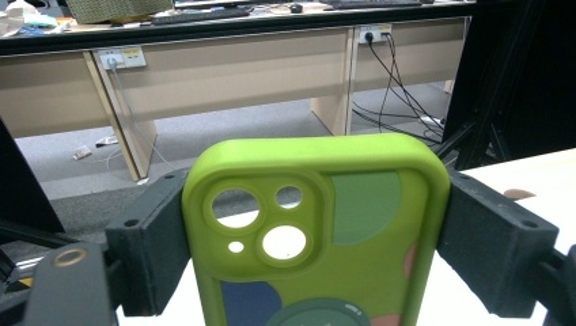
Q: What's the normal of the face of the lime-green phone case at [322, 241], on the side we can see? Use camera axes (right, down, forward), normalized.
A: x=0.06, y=0.30, z=-0.95
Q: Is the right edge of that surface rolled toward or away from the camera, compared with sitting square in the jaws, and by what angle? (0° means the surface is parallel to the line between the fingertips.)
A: Away by 3°
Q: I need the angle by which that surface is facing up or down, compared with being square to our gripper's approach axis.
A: 0°
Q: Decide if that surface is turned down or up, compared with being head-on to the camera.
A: Down
